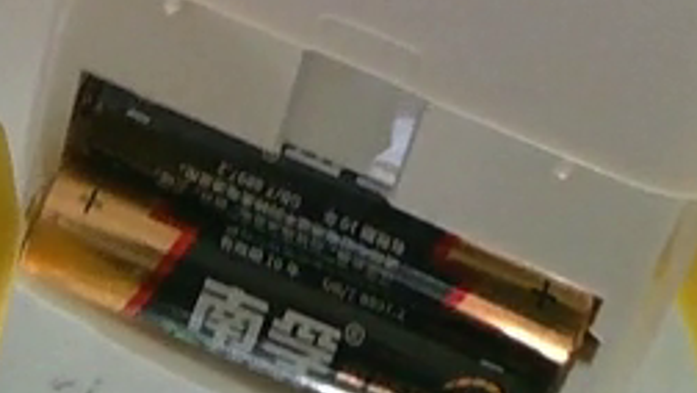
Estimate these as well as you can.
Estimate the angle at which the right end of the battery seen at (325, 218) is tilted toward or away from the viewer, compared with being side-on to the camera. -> 4 degrees toward the viewer
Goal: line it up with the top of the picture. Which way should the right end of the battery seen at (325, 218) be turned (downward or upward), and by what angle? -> turn it 23 degrees upward
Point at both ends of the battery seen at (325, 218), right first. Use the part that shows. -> (597, 331) and (69, 111)
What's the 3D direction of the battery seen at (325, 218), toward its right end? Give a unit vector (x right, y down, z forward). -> (0.93, 0.36, -0.06)
